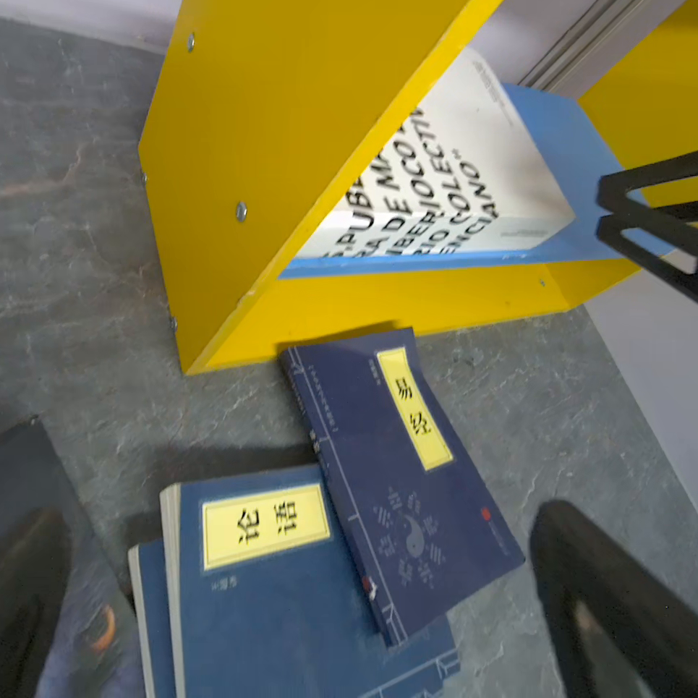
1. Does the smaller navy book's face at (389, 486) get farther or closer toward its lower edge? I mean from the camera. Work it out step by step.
Normal (right, down, forward): (0.56, -0.48, -0.67)
Result: closer
